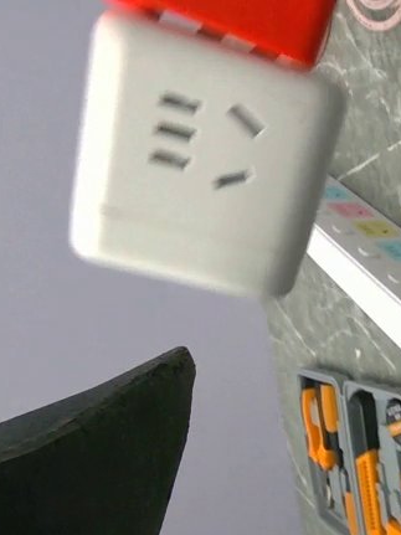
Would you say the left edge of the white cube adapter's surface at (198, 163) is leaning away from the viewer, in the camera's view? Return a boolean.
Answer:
True
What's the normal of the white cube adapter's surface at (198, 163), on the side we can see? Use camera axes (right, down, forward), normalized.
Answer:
[-0.14, 0.29, -0.95]
